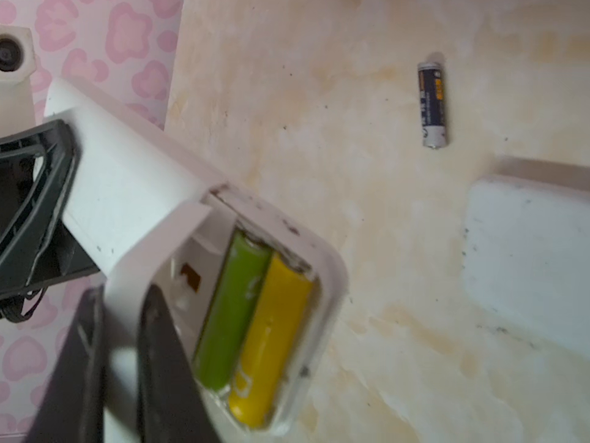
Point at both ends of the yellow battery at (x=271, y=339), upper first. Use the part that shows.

(x=296, y=263) and (x=242, y=423)

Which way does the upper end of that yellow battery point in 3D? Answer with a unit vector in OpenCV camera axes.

(0.35, -0.88, -0.33)

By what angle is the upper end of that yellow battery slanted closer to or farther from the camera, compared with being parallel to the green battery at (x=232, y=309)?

3 degrees closer to the camera

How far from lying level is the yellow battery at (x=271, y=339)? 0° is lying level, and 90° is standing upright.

4 degrees

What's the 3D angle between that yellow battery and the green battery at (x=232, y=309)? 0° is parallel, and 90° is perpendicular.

3 degrees

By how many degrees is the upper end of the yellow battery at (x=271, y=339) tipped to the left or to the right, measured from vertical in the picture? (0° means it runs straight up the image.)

19 degrees to the right

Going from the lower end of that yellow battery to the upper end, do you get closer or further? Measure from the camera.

closer

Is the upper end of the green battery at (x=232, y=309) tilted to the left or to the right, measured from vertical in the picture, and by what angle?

18 degrees to the right

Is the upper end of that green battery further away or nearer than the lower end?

nearer

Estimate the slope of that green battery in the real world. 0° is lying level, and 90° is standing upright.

6 degrees

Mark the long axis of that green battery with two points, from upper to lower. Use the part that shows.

(x=256, y=237) and (x=206, y=388)

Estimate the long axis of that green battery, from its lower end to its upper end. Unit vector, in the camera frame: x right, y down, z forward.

(0.36, -0.89, -0.28)

